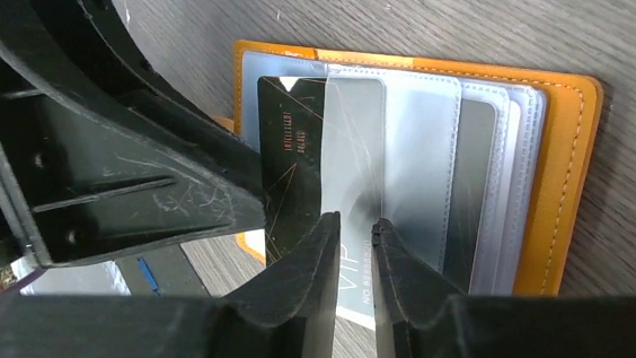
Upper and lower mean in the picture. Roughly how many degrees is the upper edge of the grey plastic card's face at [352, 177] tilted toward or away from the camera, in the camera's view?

toward by 16 degrees

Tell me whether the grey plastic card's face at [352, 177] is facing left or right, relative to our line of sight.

left

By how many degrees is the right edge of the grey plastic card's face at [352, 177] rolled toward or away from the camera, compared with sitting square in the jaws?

toward by 31 degrees

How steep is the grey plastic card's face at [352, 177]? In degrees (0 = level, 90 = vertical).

12 degrees

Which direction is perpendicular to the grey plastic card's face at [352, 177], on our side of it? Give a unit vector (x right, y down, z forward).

x=-0.60, y=0.23, z=-0.77

